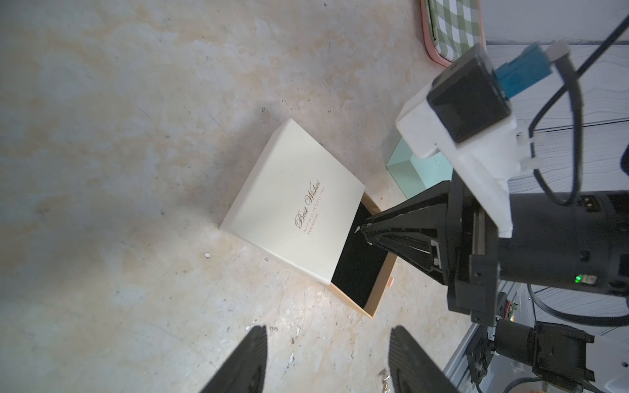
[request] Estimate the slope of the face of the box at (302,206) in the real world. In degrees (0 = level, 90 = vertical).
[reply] 1 degree
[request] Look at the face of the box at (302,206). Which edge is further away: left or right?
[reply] The right edge
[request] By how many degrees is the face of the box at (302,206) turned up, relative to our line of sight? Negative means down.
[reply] 4
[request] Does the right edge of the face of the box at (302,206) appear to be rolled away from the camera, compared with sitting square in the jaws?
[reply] Yes
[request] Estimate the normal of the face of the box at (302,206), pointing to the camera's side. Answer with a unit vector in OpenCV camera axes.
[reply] x=0.54, y=-0.10, z=-0.84
